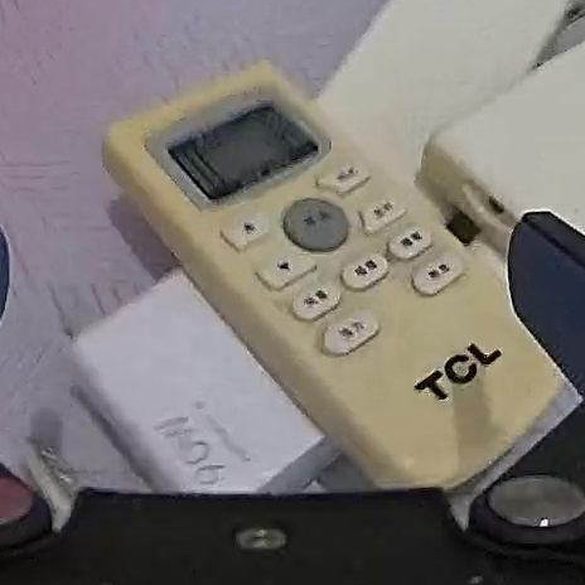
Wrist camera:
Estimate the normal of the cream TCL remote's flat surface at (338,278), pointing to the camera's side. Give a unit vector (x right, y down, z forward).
x=0.09, y=-0.53, z=-0.85
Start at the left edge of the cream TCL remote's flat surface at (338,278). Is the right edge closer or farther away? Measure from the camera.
farther away
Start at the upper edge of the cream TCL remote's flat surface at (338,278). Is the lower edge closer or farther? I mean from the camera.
closer
